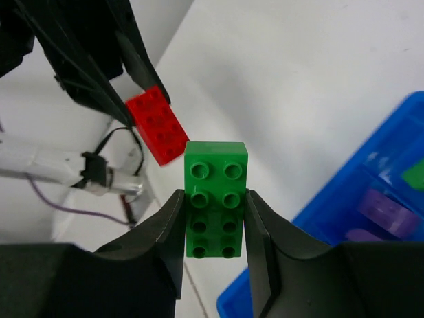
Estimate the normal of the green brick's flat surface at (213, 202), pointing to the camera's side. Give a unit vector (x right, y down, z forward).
(-0.01, 0.34, -0.94)
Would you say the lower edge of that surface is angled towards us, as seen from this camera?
No.
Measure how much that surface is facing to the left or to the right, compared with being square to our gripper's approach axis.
Right by 1 degree.
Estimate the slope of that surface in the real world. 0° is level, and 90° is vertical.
54 degrees.
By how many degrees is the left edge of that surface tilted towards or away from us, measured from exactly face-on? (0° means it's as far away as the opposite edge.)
0 degrees.
